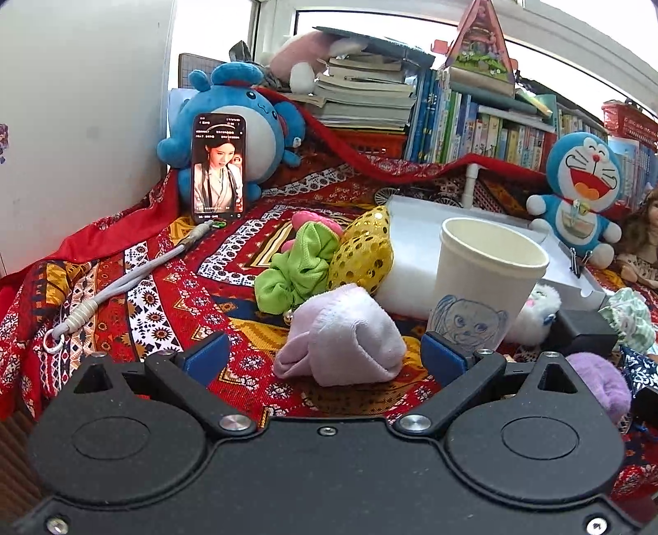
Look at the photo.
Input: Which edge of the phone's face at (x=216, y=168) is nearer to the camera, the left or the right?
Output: The left edge.
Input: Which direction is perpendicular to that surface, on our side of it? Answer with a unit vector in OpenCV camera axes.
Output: (0.50, 0.05, -0.86)
